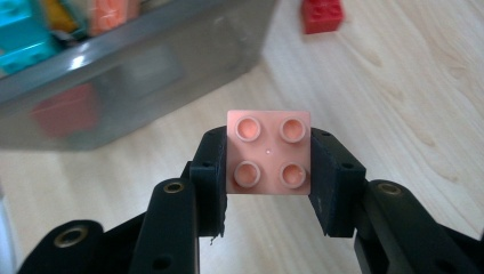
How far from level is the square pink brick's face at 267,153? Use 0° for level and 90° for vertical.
6 degrees
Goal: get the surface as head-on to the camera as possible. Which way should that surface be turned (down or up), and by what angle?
Turn it down by 1 degree
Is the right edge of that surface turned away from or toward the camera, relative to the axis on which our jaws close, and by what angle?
Toward by 3 degrees
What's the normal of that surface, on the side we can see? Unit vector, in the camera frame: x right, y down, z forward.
[-0.04, -0.08, -1.00]
